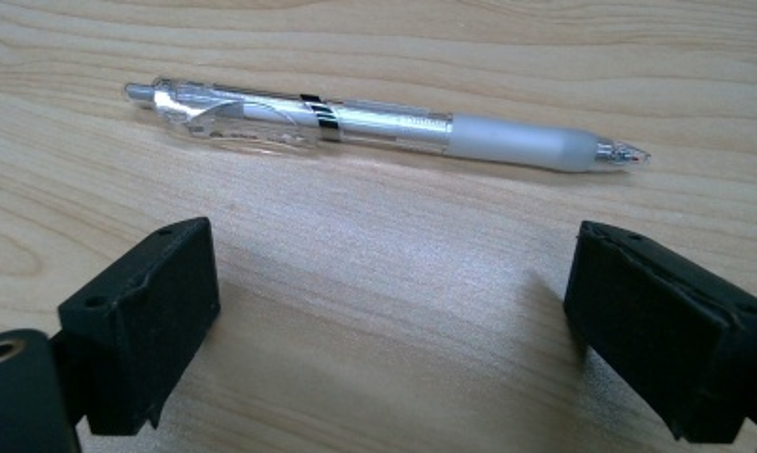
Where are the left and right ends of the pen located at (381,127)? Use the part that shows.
(125,100) and (648,158)
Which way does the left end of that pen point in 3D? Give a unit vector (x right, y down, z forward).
x=-0.99, y=-0.13, z=0.02
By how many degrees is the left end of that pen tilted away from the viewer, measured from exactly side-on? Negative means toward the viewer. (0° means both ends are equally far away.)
4
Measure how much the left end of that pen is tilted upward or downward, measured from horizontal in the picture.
6 deg up.
